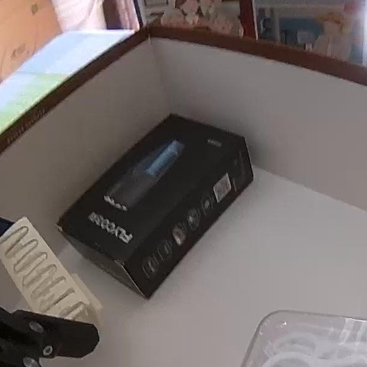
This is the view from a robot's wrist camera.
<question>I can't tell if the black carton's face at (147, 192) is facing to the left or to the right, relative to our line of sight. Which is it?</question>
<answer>Left.</answer>
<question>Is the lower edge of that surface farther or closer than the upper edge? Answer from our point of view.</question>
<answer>Closer.</answer>
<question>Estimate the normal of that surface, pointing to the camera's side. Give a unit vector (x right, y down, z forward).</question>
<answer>[-0.26, -0.69, -0.68]</answer>
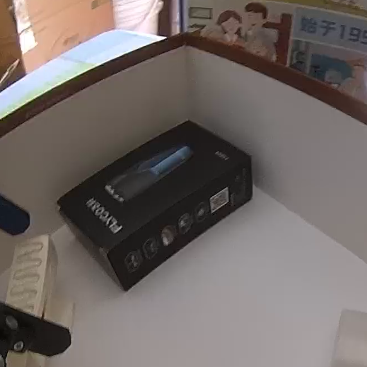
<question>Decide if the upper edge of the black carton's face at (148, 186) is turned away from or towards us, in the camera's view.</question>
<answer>Away.</answer>
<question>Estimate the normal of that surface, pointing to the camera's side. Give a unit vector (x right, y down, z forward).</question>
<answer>[-0.12, -0.74, -0.66]</answer>
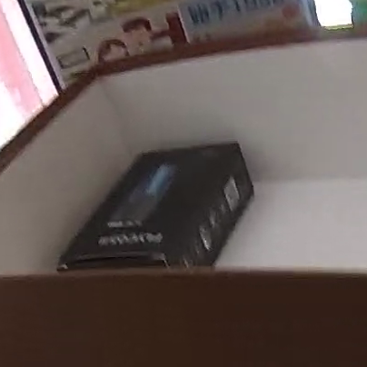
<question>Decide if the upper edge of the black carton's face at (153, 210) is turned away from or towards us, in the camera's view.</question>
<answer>Away.</answer>
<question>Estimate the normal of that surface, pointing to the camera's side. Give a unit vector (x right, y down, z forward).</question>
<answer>[-0.31, -0.83, -0.46]</answer>
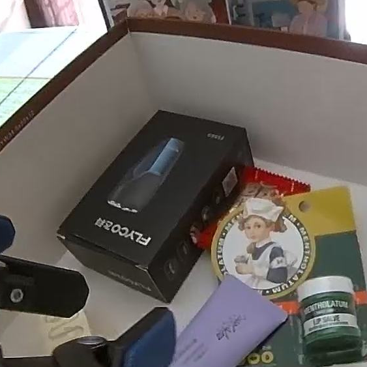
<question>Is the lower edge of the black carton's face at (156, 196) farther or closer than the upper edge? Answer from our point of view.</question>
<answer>Closer.</answer>
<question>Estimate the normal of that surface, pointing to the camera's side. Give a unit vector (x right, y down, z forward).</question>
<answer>[-0.23, -0.67, -0.70]</answer>
